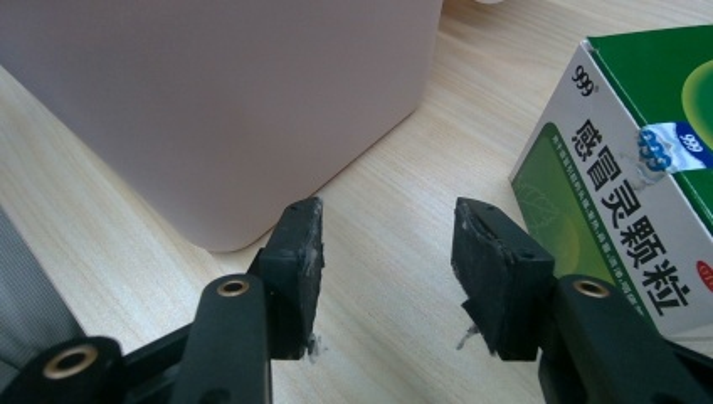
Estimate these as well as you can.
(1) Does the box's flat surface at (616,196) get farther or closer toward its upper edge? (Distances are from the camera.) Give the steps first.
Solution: Normal (right, down, forward): x=-0.99, y=0.11, z=-0.02
Result: Closer.
